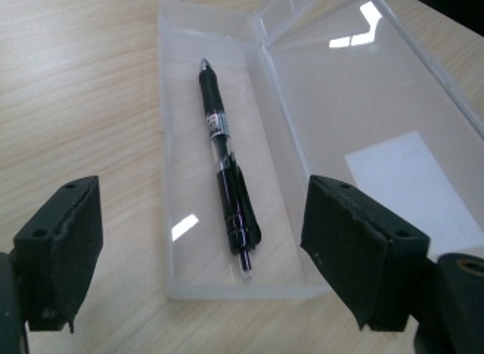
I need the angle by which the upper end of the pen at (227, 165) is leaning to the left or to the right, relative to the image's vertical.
left by 14 deg
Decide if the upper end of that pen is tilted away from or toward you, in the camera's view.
away
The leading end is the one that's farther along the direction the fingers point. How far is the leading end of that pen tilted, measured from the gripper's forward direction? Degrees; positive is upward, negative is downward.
39
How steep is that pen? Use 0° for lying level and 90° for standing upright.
1 deg
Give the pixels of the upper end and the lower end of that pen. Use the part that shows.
(200, 60) and (253, 270)
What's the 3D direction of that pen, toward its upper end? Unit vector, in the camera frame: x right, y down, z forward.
(-0.22, -0.83, 0.51)
